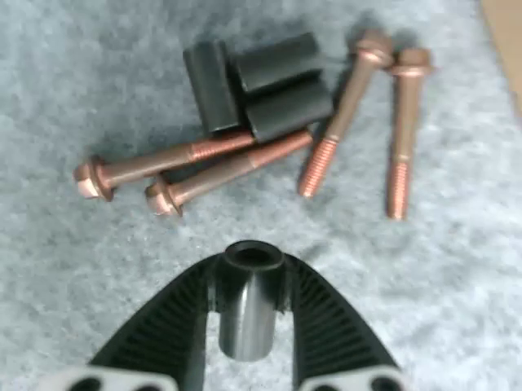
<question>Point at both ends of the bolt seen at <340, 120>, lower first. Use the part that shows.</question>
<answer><303, 196> and <382, 33></answer>
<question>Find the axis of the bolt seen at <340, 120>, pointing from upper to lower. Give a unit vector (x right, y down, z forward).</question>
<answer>x=-0.41, y=0.89, z=0.19</answer>
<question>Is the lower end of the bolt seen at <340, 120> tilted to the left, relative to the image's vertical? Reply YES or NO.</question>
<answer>YES</answer>
